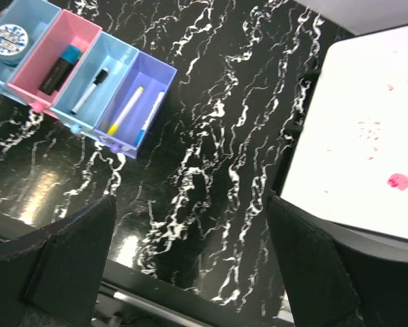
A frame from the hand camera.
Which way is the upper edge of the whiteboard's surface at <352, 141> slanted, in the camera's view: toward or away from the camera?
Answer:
away from the camera
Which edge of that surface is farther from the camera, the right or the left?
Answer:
the left edge
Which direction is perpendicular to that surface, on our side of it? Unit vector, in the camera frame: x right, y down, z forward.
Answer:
x=-0.59, y=-0.44, z=-0.67
